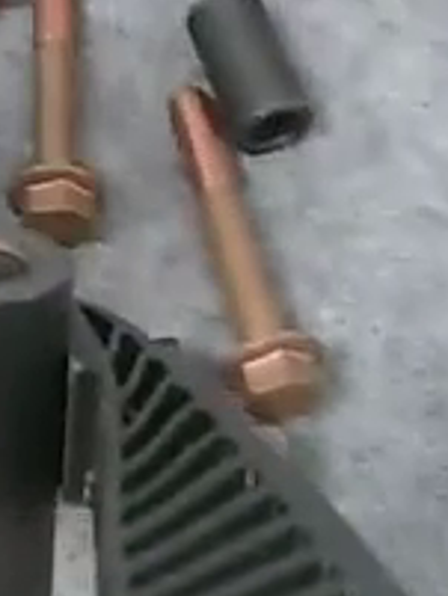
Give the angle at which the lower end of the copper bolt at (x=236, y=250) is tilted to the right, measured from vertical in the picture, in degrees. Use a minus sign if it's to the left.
18
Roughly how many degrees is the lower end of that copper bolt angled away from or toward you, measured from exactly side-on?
Toward by 34 degrees
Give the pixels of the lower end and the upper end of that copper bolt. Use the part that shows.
(x=289, y=419) and (x=184, y=88)
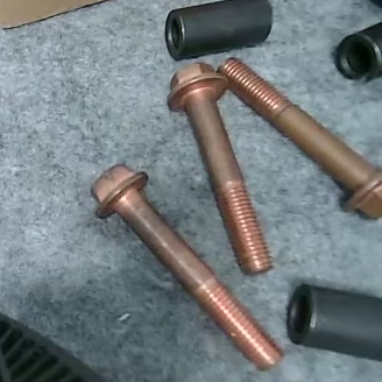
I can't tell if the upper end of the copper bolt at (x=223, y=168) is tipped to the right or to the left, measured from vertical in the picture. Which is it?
Left
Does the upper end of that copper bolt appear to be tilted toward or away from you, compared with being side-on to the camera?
Away
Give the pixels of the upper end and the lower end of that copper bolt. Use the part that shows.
(x=188, y=65) and (x=258, y=273)
